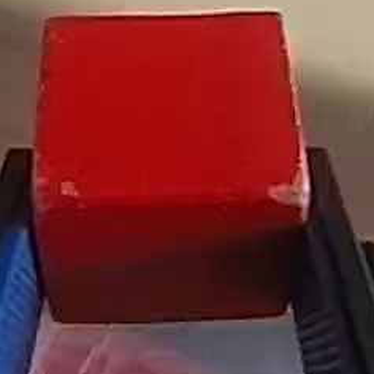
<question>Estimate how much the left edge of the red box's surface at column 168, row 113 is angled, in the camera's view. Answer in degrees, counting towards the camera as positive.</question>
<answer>-1</answer>
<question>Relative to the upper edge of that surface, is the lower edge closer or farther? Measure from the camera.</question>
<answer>closer</answer>
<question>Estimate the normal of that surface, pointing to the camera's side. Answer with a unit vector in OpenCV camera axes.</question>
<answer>x=0.00, y=-0.54, z=-0.84</answer>
